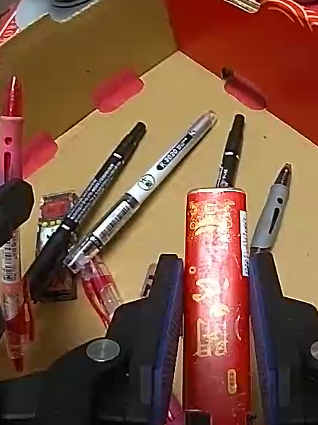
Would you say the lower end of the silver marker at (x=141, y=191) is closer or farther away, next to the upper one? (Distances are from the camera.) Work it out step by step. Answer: Ends: lower (x=69, y=270); upper (x=214, y=113)
Axis, upper to lower (right, down, forward): x=-0.63, y=0.71, z=-0.32
Result: Closer
